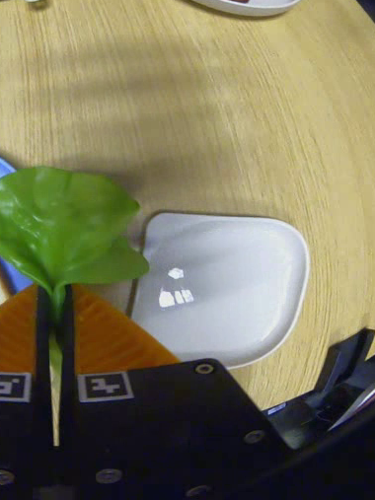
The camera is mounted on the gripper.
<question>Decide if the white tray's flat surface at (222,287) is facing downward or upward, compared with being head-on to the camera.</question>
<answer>down</answer>
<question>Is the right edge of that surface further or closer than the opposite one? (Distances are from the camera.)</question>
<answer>further</answer>
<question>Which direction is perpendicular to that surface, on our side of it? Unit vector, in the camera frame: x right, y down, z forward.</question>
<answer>x=0.22, y=0.09, z=-0.97</answer>
